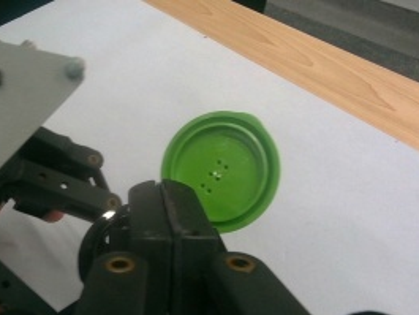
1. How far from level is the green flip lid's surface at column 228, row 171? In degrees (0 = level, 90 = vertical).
44 deg
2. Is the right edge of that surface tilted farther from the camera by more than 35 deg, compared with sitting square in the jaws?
No
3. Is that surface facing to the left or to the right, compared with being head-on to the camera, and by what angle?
7 deg left
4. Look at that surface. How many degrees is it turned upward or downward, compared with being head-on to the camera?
5 deg down
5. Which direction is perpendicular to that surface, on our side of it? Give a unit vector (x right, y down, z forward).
[-0.18, 0.04, -0.98]
